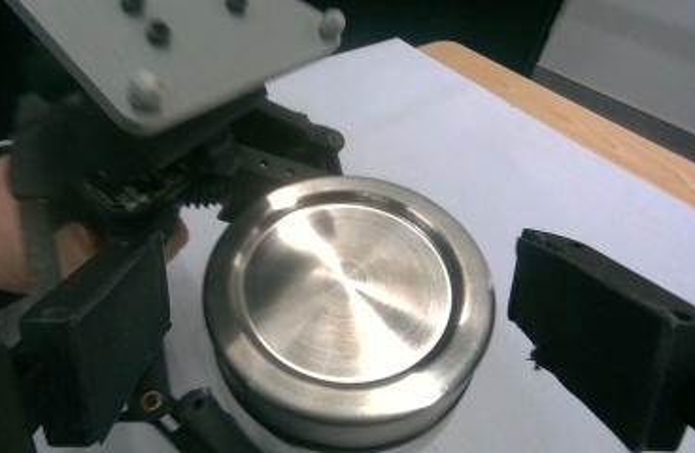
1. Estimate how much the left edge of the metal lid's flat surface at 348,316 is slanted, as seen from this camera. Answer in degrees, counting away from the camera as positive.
-7
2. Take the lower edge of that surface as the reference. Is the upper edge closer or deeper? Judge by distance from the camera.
deeper
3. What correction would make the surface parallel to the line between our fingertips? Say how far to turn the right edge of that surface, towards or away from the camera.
0 degrees
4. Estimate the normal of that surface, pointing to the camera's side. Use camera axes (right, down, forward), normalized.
x=0.10, y=-0.61, z=-0.78
